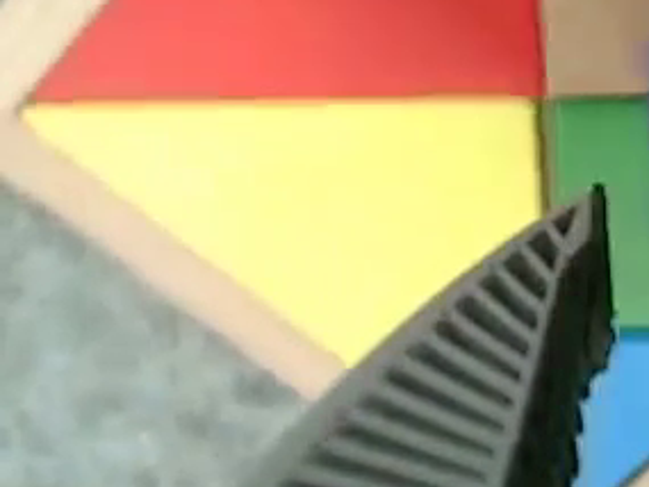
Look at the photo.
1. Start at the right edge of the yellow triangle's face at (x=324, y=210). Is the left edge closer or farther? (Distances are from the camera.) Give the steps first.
Normal (right, down, forward): x=-0.34, y=0.47, z=-0.82
Result: Farther.
